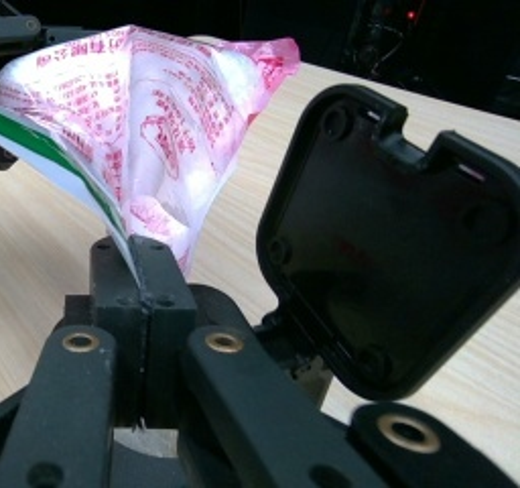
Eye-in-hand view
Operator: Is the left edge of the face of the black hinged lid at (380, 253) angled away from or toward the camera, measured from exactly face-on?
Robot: Away.
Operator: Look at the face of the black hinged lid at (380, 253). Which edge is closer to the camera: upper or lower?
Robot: Upper.
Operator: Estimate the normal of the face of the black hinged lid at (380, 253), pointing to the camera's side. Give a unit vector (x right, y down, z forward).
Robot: (-0.84, 0.10, -0.53)
